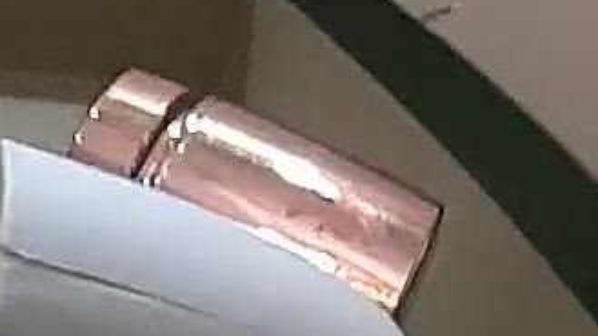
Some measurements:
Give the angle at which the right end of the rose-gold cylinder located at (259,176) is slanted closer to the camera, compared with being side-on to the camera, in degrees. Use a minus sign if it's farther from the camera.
7
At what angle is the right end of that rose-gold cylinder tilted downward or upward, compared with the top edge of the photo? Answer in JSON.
{"direction": "down", "degrees": 26}
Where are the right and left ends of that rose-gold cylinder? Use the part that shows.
(423,263) and (89,101)
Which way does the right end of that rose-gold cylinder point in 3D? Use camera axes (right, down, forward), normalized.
(0.91, 0.41, -0.10)
